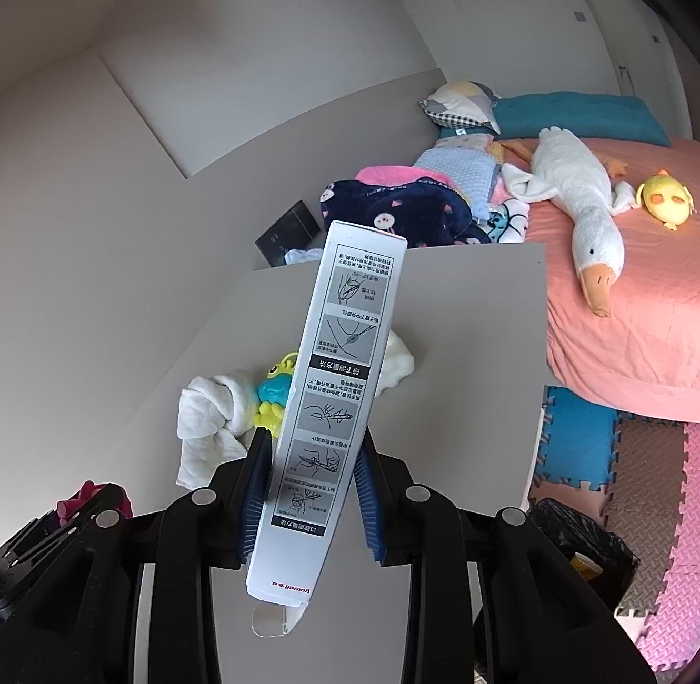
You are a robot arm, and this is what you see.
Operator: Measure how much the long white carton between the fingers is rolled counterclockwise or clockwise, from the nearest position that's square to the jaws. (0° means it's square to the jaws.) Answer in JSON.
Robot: {"direction": "CW", "degrees": 14}
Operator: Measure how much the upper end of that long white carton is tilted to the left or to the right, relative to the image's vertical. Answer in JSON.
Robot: {"direction": "right", "degrees": 15}
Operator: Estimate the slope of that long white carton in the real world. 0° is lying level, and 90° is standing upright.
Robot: 33 deg
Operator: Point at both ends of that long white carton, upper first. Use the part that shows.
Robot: (371, 227) and (271, 602)
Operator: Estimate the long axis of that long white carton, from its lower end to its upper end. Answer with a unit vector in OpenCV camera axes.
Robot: [0.24, -0.97, 0.01]
